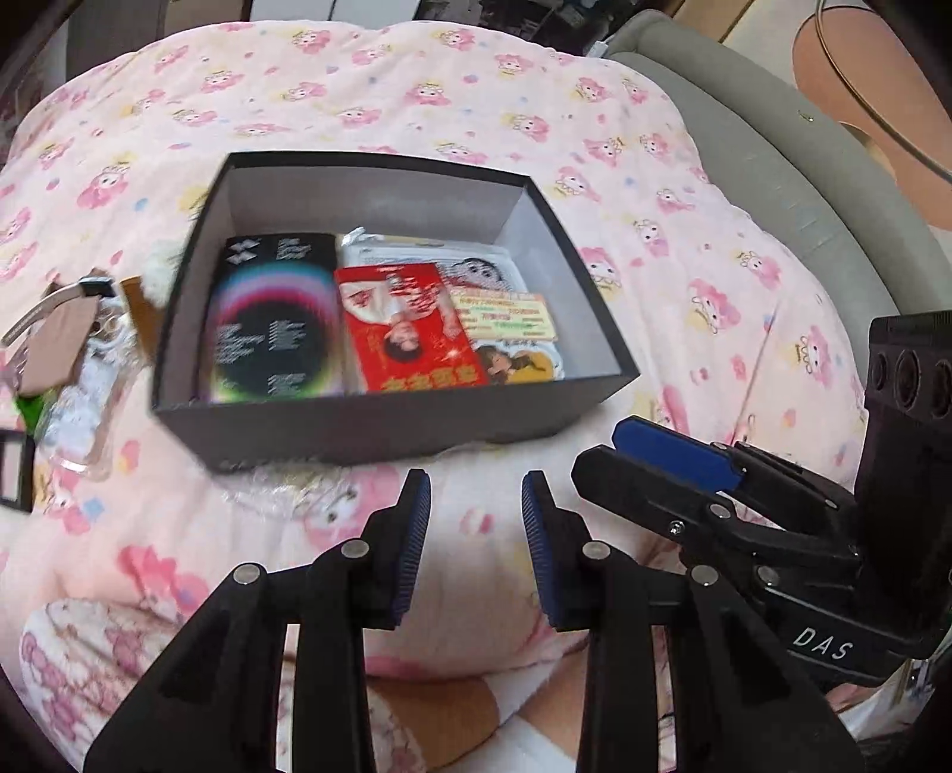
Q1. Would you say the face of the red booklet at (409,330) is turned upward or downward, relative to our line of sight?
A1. up

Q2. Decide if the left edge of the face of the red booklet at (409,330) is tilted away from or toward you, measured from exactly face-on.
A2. toward

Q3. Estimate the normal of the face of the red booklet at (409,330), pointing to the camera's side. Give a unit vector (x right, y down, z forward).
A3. (0.36, -0.44, -0.82)

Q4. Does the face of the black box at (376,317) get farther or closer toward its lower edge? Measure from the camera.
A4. closer

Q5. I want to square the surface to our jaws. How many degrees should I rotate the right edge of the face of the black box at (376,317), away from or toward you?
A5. turn it toward me by 20 degrees

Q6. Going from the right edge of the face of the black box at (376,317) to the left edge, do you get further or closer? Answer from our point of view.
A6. closer

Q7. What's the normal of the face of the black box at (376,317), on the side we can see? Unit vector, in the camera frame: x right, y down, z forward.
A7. (0.36, -0.45, -0.81)

